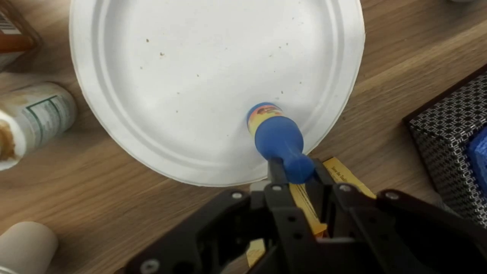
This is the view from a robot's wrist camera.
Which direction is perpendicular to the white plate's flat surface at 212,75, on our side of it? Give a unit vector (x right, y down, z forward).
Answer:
x=0.13, y=0.34, z=-0.93
